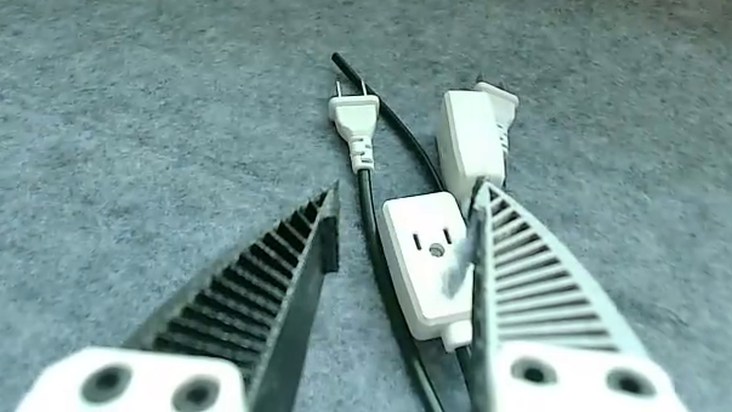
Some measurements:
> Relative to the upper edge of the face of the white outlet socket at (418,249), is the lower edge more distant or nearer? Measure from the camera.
nearer
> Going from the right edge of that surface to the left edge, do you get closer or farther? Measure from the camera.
closer
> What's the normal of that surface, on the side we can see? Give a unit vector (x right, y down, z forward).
[0.11, -0.59, -0.80]
